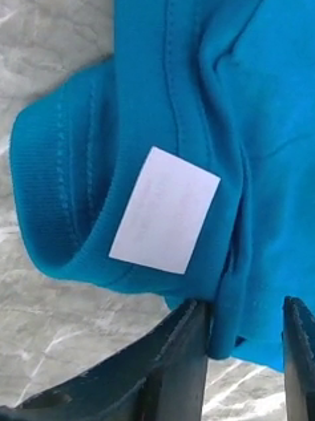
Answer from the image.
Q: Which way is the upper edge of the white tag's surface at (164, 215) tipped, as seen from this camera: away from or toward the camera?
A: toward the camera
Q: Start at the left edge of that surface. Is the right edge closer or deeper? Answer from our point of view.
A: deeper
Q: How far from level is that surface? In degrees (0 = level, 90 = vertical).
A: 16 degrees
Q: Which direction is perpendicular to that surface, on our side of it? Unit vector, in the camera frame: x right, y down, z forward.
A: [0.34, 0.36, -0.87]
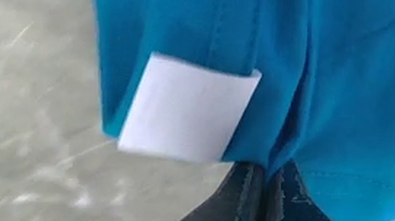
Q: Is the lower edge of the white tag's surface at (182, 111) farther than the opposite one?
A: yes
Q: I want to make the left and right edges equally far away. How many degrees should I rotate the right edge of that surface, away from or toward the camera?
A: turn it away from the camera by 1 degree
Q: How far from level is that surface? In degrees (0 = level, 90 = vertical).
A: 8 degrees
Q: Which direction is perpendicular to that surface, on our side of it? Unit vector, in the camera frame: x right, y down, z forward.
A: [0.00, 0.57, -0.82]
